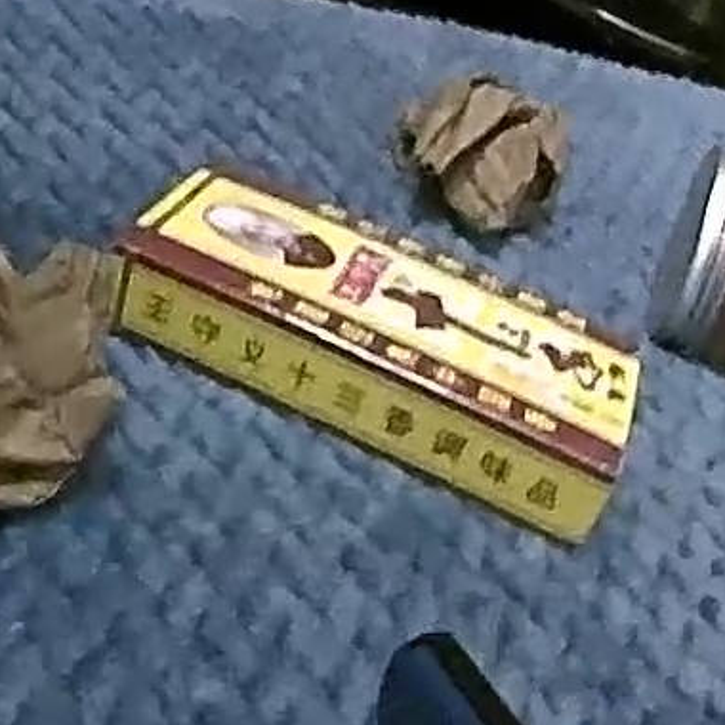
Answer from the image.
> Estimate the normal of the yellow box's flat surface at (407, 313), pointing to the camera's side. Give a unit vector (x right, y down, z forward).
(0.30, -0.78, -0.55)
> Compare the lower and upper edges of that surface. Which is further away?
upper
